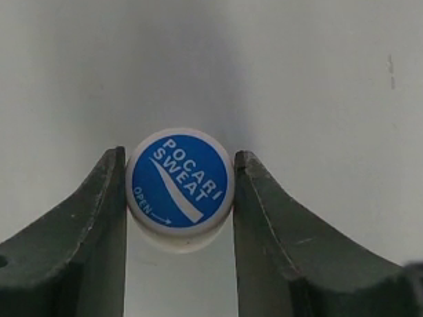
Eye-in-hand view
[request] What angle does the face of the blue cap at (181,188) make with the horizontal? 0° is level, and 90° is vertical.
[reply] 23 deg
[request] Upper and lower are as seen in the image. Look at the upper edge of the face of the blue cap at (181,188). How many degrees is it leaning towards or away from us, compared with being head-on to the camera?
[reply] 8 deg away
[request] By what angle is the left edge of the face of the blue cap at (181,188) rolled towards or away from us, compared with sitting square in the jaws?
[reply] 2 deg away
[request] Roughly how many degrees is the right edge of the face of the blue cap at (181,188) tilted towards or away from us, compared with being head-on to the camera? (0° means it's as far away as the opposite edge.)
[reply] 3 deg towards
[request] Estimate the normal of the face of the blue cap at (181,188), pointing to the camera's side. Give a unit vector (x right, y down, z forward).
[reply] x=0.00, y=-0.20, z=-0.98
